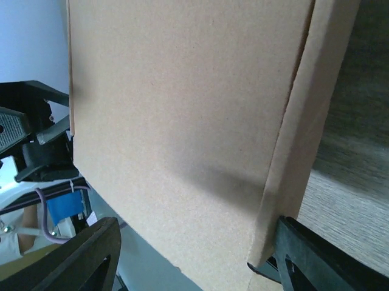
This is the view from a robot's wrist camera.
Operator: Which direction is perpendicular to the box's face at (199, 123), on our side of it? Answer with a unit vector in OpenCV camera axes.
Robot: [-0.71, 0.11, -0.70]
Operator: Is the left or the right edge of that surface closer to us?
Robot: The right edge
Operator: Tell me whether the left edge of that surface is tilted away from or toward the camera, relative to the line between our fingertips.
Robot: Away from the camera
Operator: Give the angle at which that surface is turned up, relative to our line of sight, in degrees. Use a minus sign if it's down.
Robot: -4
